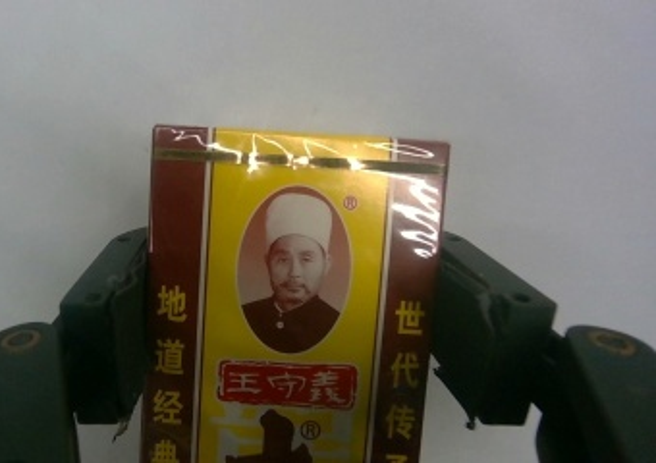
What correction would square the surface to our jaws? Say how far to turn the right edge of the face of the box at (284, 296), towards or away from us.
turn it away from us by 1°
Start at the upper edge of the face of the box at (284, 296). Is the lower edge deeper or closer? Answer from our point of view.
deeper
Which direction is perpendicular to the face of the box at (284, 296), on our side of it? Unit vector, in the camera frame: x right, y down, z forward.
[0.17, 0.14, -0.98]
